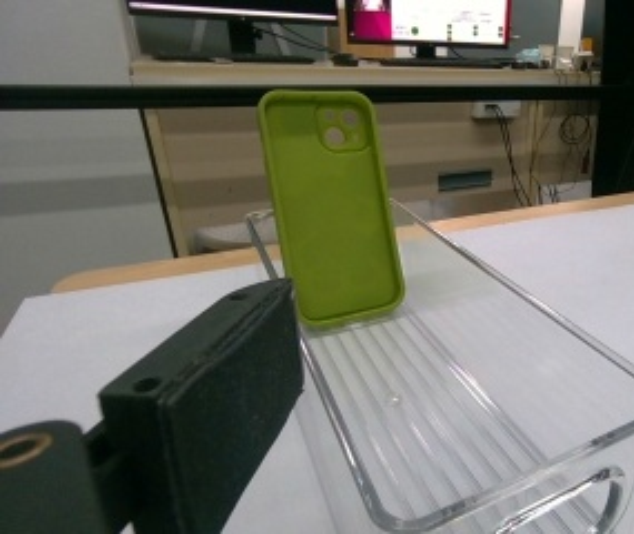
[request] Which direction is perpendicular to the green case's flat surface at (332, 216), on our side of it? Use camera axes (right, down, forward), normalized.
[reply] [0.15, -0.06, -0.99]
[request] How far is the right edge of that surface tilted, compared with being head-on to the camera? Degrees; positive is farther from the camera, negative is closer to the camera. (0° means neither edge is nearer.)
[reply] 11
